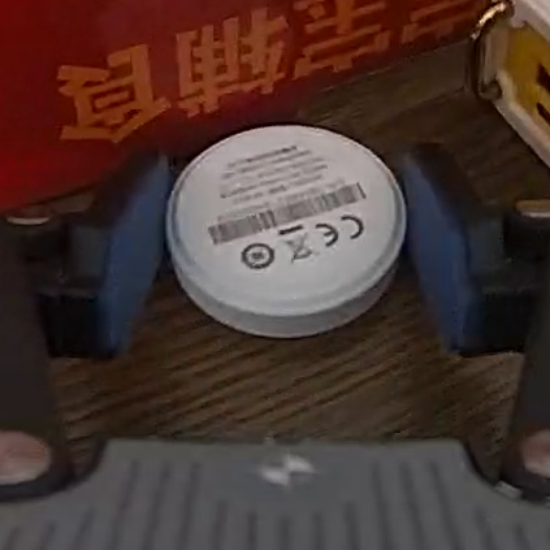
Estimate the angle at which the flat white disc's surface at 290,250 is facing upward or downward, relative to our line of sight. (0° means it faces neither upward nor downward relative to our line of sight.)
up by 20°

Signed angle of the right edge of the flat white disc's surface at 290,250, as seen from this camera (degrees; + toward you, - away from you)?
0

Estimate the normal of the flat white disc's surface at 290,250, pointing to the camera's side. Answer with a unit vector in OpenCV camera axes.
x=-0.01, y=-0.31, z=-0.95

